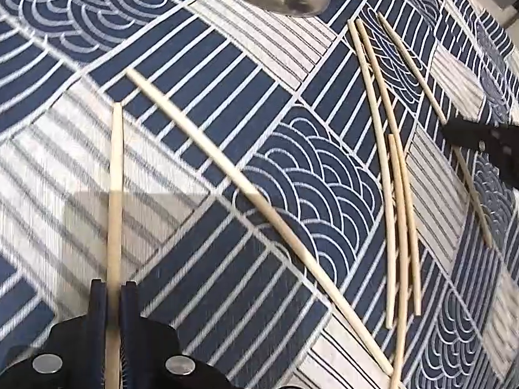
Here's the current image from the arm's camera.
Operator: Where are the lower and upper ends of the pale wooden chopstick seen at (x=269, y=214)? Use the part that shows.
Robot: (x=391, y=374) and (x=127, y=68)
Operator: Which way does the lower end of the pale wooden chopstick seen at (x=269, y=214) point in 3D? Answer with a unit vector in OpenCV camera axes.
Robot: x=0.67, y=0.73, z=0.11
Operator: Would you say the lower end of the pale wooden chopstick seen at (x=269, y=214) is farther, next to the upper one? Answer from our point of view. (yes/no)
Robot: yes
